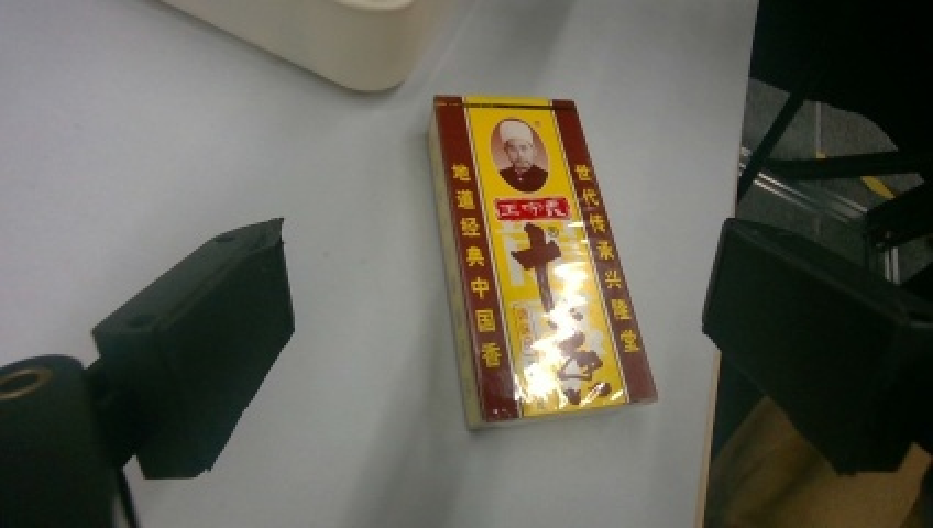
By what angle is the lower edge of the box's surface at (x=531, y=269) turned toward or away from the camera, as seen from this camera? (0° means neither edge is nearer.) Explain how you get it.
Normal (right, down, forward): x=0.21, y=-0.40, z=-0.89
Result: toward by 24°
